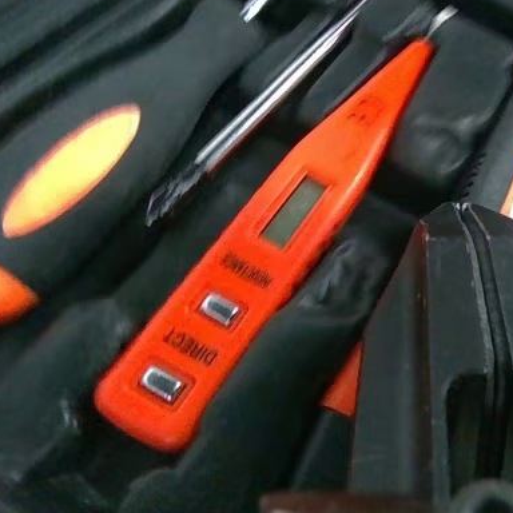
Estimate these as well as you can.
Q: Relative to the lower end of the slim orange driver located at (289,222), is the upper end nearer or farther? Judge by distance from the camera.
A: farther
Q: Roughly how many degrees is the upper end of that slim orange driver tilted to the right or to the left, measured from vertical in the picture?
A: to the right by 37 deg
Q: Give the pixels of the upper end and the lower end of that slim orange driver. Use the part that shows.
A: (427,40) and (128,433)
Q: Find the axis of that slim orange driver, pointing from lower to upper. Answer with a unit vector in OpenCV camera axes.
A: (0.56, -0.77, 0.31)
